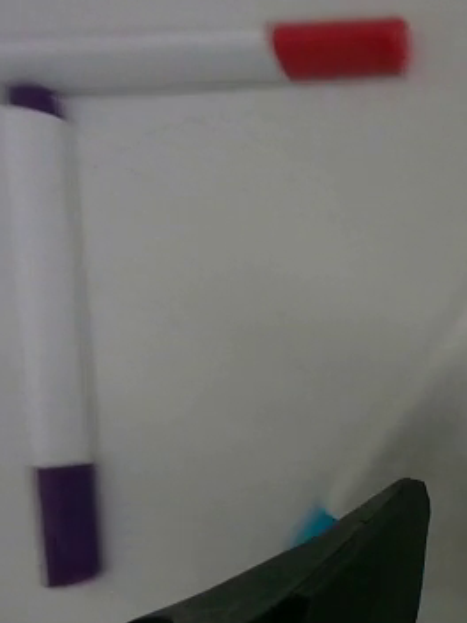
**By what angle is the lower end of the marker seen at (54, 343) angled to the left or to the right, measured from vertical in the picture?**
5 degrees to the right.

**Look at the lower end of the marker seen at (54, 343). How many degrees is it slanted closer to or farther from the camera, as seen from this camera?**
7 degrees closer to the camera.

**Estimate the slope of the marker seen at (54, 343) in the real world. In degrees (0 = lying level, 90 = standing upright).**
1 degree.

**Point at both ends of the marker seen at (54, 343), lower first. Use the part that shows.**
(73, 583) and (34, 85)

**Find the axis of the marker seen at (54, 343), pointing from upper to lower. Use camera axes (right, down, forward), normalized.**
x=0.04, y=0.99, z=-0.15

